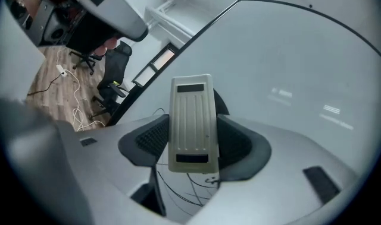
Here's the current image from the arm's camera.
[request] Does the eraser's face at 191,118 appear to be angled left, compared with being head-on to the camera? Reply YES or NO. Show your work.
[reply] Normal (right, down, forward): x=-0.19, y=0.00, z=-0.98
Result: YES
